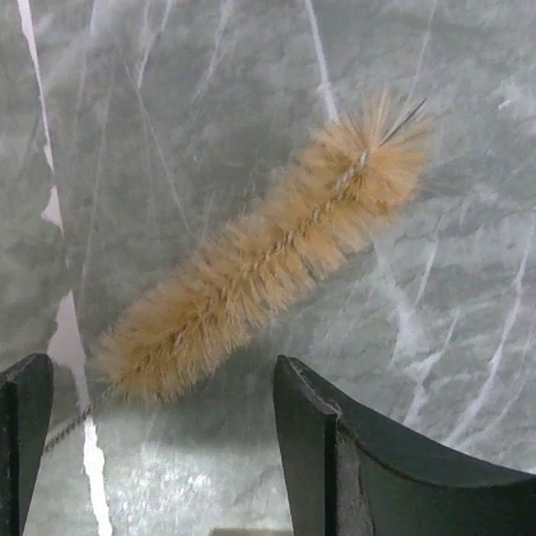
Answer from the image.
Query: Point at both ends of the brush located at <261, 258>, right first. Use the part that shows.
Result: <431, 111> and <108, 391>
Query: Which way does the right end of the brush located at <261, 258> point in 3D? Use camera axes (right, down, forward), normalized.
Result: [0.75, -0.66, -0.03]
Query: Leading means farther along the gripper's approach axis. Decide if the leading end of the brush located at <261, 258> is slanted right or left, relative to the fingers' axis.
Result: Right
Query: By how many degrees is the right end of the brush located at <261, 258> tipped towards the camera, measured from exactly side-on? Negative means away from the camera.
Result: 2
